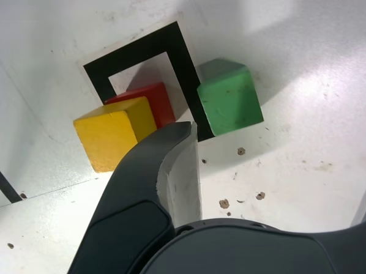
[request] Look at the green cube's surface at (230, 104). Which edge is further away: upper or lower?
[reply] The lower edge
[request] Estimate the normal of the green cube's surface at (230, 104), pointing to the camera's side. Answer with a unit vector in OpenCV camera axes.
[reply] (-0.19, 0.37, -0.91)
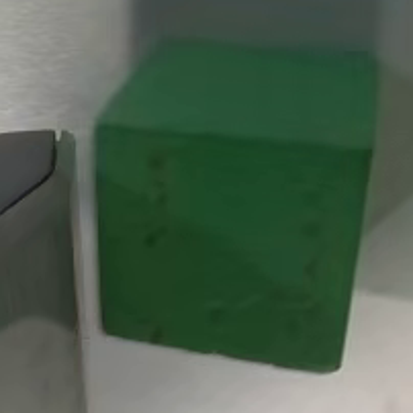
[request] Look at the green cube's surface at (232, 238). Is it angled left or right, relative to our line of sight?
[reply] Left
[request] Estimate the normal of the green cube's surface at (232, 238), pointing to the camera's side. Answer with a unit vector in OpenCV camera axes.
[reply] (-0.19, 0.34, -0.92)
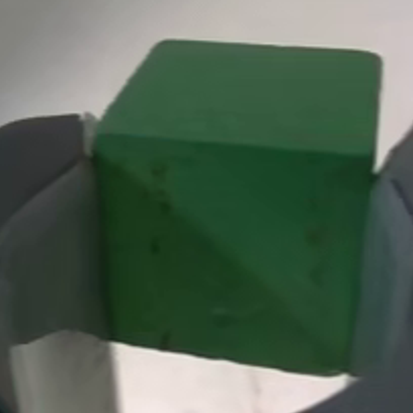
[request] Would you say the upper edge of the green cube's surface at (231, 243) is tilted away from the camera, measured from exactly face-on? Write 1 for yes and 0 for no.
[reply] 0
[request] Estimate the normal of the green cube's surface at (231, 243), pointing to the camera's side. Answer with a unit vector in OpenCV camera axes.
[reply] (-0.14, 0.47, -0.87)
